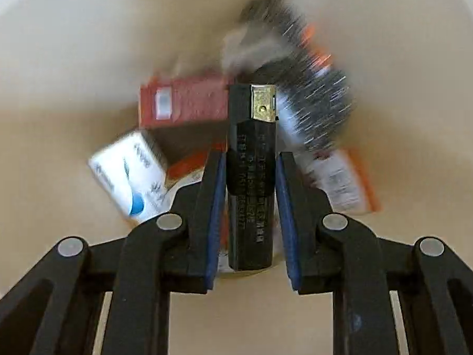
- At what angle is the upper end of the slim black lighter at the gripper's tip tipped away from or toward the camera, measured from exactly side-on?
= 18 deg toward
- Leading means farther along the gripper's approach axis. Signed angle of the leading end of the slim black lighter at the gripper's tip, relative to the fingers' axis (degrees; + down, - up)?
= -73
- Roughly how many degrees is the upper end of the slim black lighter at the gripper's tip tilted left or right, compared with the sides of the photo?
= 1 deg left
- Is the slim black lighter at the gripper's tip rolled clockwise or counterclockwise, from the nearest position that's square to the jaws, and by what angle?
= 1 deg counterclockwise
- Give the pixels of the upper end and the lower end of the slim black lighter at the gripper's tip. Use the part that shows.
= (251, 82) and (253, 272)
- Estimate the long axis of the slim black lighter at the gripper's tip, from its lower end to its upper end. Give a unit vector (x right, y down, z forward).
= x=-0.02, y=-0.96, z=-0.27
